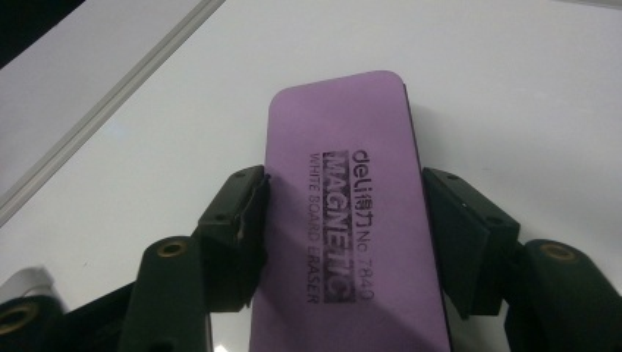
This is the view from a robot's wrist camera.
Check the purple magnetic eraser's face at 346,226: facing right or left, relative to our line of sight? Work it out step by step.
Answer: Normal (right, down, forward): x=-0.25, y=-0.42, z=-0.87
Result: left
